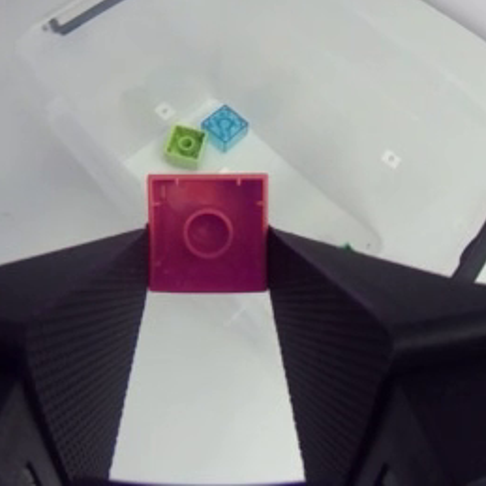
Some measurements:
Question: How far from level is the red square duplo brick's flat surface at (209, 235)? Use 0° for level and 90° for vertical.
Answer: 24 degrees

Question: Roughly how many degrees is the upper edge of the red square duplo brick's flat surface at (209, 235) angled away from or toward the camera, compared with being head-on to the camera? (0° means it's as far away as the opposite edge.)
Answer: Toward the camera by 5 degrees

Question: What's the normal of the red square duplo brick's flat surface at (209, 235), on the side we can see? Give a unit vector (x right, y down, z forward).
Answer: (0.06, 0.11, -0.99)

